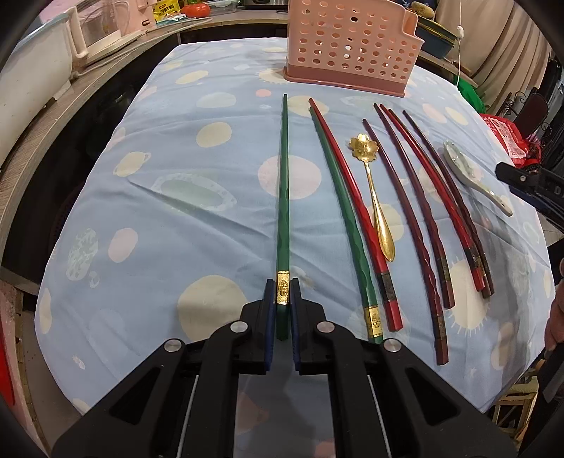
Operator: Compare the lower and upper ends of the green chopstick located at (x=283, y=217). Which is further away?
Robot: Upper.
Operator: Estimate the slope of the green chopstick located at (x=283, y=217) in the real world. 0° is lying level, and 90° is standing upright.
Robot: 1 degree.
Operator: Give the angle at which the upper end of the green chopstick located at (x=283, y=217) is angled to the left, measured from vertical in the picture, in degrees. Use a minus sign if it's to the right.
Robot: -1
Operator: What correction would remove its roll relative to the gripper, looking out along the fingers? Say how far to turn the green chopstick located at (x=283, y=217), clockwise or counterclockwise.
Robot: Turn it 1 degree CCW.
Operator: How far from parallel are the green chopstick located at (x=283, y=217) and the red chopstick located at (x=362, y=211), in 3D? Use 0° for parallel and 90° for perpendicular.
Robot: 11 degrees.
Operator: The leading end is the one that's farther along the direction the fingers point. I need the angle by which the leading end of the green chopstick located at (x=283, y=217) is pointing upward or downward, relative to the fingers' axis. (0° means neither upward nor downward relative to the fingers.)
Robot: 47 degrees up.
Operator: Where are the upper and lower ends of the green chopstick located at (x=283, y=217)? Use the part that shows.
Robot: (x=285, y=94) and (x=281, y=340)
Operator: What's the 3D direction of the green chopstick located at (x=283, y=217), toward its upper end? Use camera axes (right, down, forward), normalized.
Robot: (0.02, -0.89, 0.46)
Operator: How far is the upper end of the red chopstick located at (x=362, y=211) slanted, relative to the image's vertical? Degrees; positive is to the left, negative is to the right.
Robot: 20
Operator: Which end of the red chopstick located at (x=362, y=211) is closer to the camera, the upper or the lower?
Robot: Lower.
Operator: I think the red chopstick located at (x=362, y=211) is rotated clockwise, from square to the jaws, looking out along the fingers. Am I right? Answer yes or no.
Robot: No.
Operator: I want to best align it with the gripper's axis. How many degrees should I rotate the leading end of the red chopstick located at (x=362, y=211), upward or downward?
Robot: Turn it 49 degrees down.
